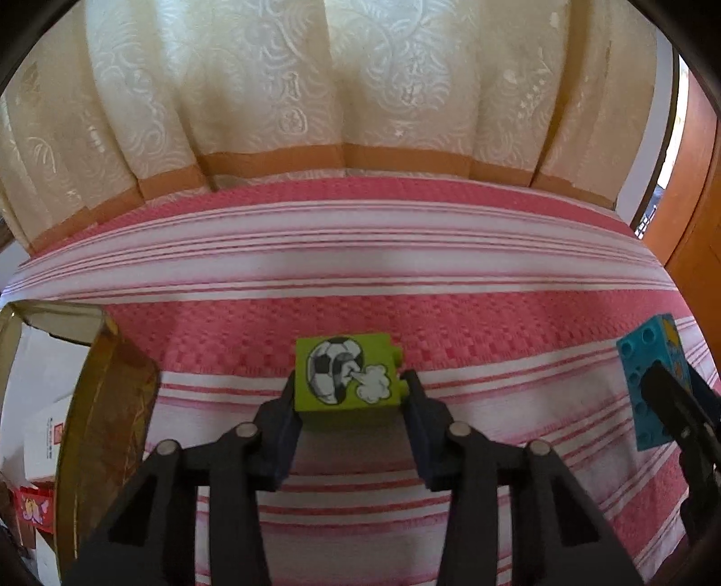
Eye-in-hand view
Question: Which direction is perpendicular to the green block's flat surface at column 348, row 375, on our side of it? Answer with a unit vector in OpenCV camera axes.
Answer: [0.04, -0.66, -0.75]

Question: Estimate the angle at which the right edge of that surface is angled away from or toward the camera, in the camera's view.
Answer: 0 deg

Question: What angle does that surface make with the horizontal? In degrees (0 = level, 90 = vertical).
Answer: 1 deg

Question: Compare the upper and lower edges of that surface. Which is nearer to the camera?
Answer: Lower

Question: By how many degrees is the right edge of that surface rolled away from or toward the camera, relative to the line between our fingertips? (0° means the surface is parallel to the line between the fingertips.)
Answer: 0 deg

